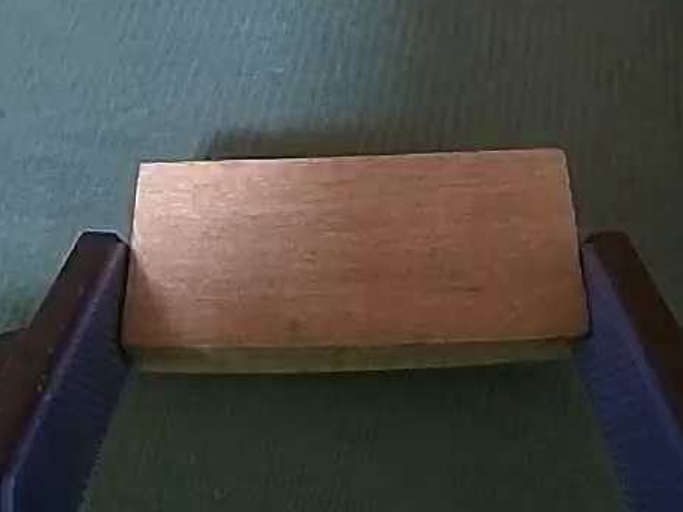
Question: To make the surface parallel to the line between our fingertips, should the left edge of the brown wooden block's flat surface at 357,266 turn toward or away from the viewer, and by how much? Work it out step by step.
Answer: Normal (right, down, forward): x=-0.05, y=-0.33, z=-0.94
Line between the fingertips: x=1.00, y=0.01, z=-0.01
Result: turn it toward the viewer by 3 deg

